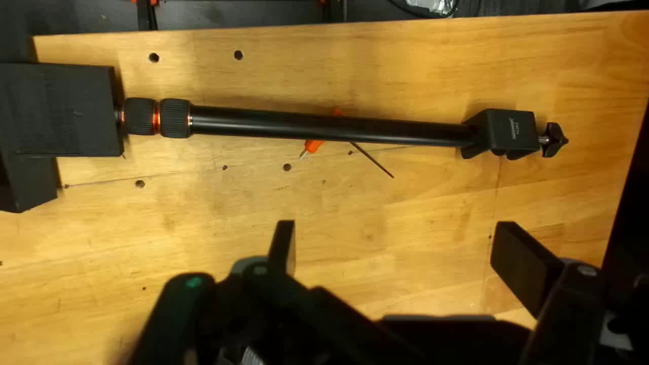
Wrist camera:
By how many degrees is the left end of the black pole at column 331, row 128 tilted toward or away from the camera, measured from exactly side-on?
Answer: Toward by 19°.
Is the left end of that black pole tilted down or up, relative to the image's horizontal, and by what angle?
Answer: Up by 4°.
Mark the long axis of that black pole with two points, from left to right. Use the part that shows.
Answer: column 189, row 119 and column 474, row 137
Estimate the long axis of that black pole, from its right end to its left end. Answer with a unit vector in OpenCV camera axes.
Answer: (-0.96, -0.02, -0.28)
